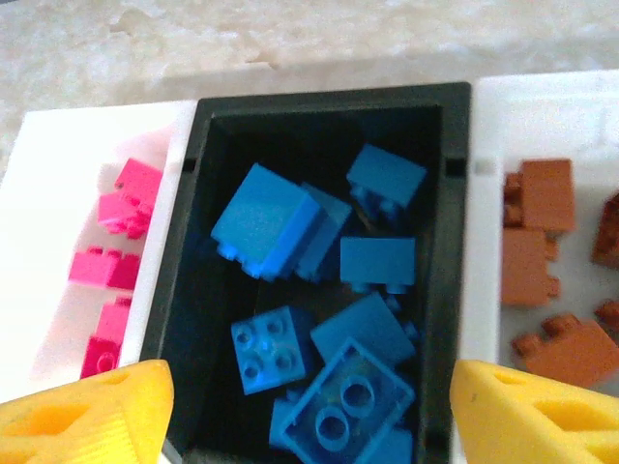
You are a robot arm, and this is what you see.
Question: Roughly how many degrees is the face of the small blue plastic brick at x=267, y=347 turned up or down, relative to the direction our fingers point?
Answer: 41° up

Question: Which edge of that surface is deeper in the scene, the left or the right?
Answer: left

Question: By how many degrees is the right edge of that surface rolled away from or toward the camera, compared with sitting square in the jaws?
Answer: 14° toward

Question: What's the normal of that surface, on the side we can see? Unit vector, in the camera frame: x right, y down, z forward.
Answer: x=-0.24, y=-0.26, z=-0.93

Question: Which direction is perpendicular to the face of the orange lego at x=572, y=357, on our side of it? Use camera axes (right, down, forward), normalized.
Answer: x=-0.29, y=-0.24, z=-0.93

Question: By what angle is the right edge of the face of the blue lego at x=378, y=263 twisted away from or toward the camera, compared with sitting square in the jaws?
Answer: 16° toward

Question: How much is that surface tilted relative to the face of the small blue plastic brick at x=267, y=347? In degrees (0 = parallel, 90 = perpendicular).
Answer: 3°

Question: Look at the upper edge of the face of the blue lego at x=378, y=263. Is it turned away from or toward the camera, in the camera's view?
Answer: away

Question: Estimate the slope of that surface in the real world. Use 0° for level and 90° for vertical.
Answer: 3°

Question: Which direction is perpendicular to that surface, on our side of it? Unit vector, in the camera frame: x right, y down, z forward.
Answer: x=-0.28, y=-0.24, z=-0.93

